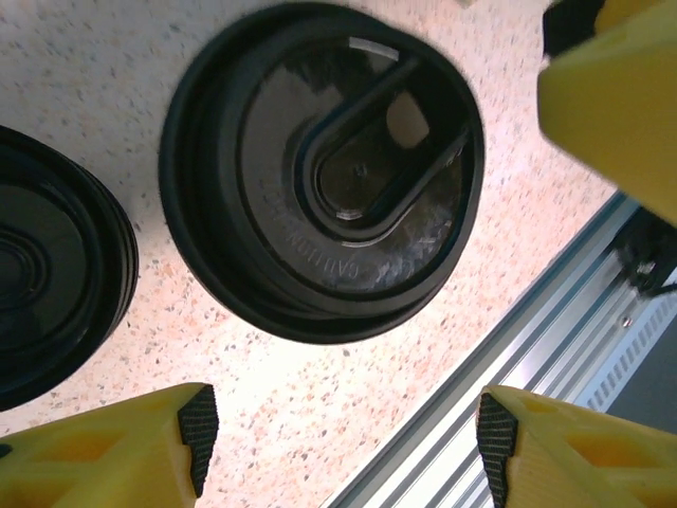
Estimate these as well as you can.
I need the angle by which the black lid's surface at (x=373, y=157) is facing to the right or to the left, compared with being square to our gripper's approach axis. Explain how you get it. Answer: Normal (right, down, forward): [0.39, 0.00, -0.92]
Fingers: [0.02, -0.46, 0.89]
Result: 27° right.
